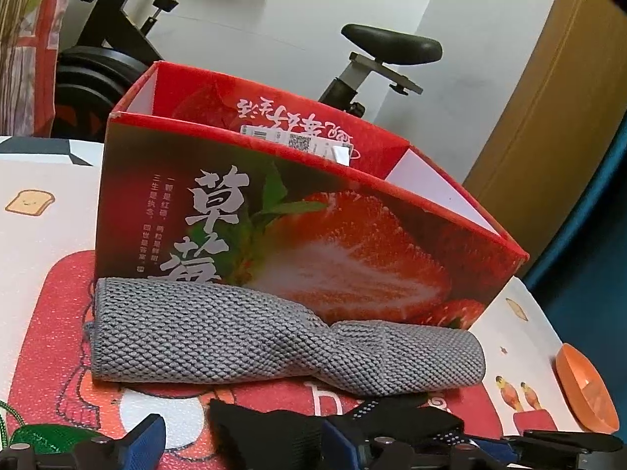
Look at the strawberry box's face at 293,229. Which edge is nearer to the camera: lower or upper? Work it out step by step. Normal (right, down, forward): (0.24, 0.54, -0.80)
Result: upper
